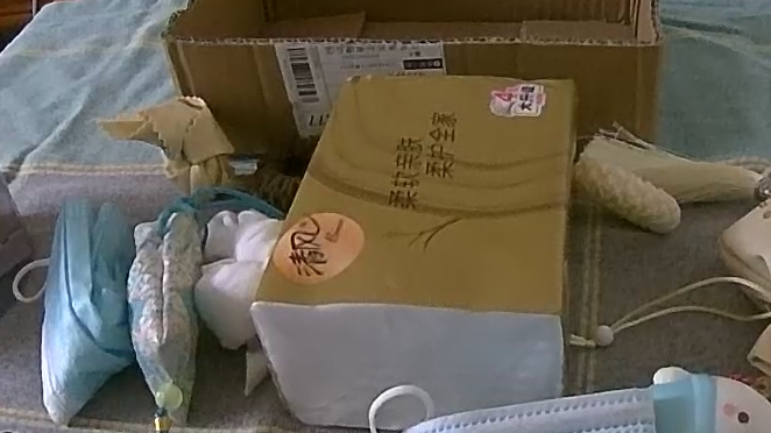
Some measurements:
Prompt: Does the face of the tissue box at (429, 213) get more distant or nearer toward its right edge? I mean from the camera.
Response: nearer

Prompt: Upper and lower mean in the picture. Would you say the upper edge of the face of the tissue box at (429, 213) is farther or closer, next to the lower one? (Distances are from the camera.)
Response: farther

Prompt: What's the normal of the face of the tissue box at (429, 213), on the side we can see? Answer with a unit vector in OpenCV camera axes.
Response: (-0.13, -0.76, -0.64)

